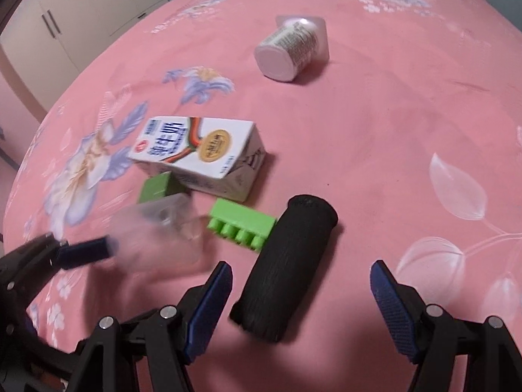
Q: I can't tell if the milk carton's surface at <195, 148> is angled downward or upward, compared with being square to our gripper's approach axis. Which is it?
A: Upward
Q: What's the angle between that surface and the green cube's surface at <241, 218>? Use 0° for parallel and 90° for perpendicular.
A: 4°
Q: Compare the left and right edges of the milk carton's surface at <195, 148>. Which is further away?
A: The left edge
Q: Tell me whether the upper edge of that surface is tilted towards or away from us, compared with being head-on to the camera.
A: Away from us
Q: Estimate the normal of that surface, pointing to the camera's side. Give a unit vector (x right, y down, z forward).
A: [-0.29, -0.39, -0.87]
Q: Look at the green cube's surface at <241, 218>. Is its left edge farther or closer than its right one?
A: Farther
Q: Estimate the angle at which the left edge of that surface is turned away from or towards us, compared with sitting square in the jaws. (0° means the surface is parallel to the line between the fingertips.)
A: Away from us by 5°
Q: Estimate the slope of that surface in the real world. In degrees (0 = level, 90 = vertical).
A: 4°
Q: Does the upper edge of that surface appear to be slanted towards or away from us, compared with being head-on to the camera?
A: Away from us
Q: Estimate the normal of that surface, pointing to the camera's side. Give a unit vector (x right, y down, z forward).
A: [-0.23, -0.40, -0.89]
